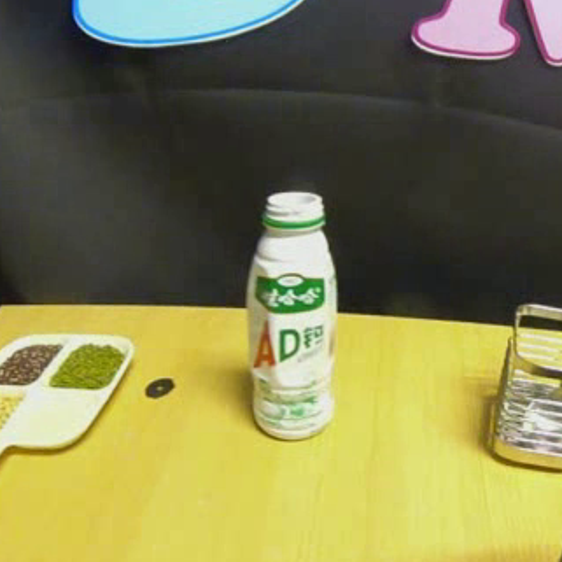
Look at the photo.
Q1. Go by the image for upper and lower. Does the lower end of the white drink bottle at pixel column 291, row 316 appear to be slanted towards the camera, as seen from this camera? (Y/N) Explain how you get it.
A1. Ends: lower column 293, row 439; upper column 297, row 193
Axis, upper to lower (right, down, forward): (0.00, 0.95, 0.30)
Result: N

